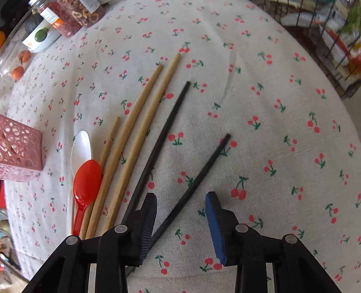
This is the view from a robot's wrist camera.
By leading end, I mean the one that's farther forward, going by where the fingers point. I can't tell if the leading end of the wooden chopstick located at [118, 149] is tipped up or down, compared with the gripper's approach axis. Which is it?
Up

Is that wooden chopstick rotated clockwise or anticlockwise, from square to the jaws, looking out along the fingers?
Clockwise

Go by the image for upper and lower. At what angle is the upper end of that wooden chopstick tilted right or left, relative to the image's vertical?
23° right

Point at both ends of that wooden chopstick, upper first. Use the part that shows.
[161, 64] and [88, 239]

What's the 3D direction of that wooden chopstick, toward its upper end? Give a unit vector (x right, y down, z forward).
[0.37, -0.92, 0.15]

